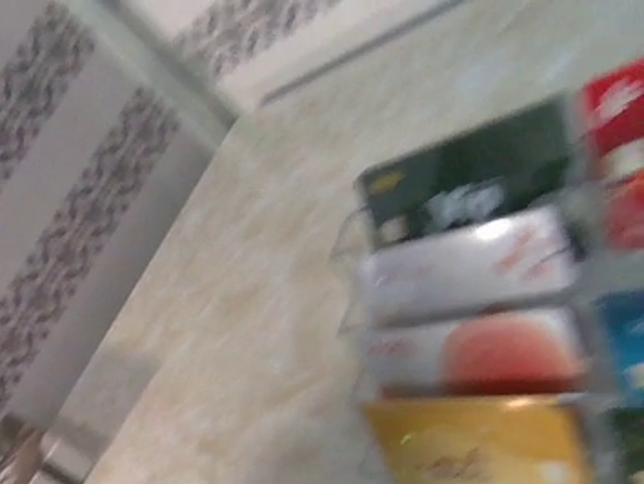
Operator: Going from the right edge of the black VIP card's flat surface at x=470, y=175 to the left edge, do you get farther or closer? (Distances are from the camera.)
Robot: farther
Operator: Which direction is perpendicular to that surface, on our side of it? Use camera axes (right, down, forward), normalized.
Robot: x=-0.69, y=0.05, z=-0.73
